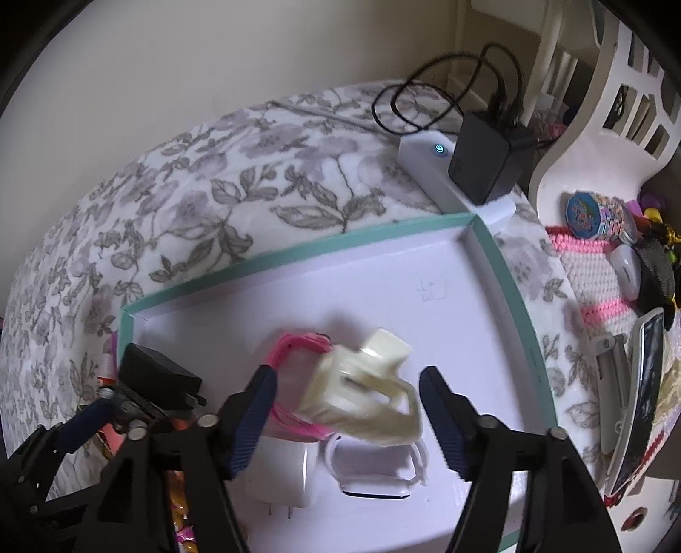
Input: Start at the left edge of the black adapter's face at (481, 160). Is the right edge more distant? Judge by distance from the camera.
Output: no
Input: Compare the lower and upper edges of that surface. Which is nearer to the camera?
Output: upper
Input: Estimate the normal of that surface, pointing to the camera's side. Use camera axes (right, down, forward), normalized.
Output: x=-0.86, y=0.49, z=-0.15
